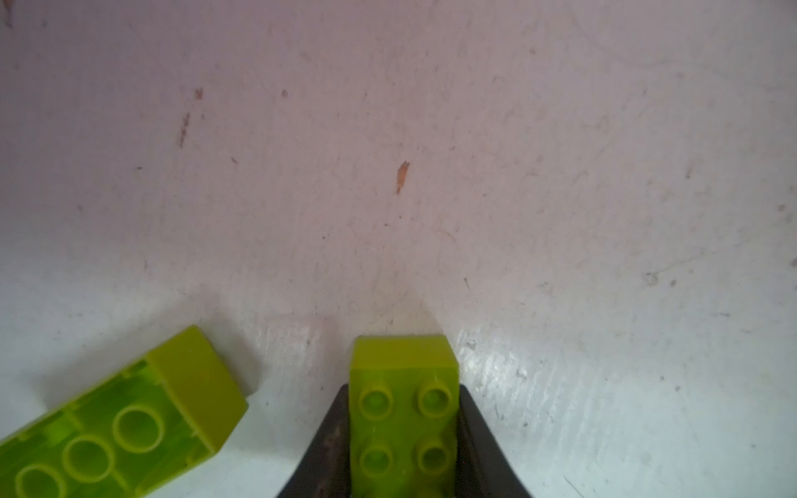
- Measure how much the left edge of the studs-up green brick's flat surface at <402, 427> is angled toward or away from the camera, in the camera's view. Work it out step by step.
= Normal (right, down, forward): (0.05, 0.04, -1.00)
Result: 4 deg toward.
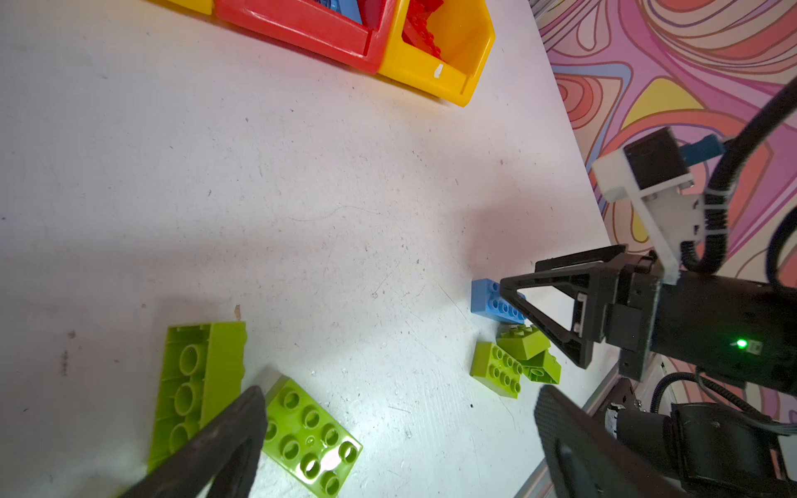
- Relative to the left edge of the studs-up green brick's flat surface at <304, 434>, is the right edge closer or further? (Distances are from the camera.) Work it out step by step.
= Normal (right, down, forward): (0.56, -0.22, -0.80)
Result: Further.
